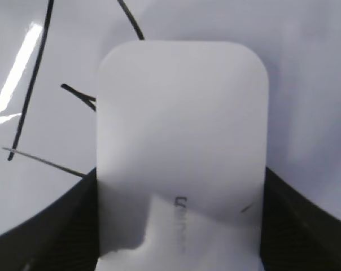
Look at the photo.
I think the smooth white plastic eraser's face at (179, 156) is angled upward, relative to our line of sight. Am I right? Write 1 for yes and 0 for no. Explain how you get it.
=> Normal (right, down, forward): (-0.07, 0.08, -0.99)
Result: 0
